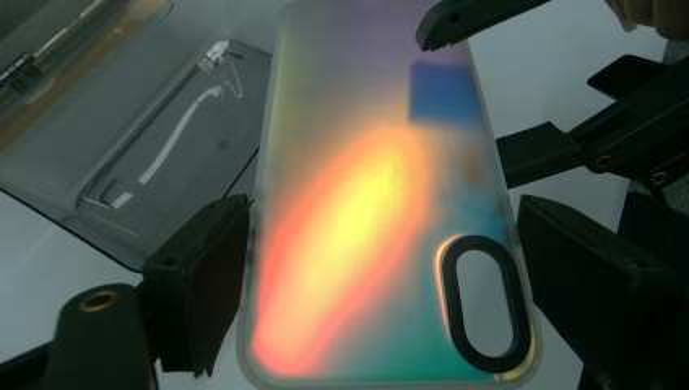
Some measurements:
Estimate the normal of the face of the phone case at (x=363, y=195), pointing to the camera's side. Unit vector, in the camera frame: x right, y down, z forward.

(-0.05, -0.49, -0.87)

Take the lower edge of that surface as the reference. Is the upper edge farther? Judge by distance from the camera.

yes

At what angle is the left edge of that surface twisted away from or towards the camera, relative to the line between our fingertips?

away by 3°

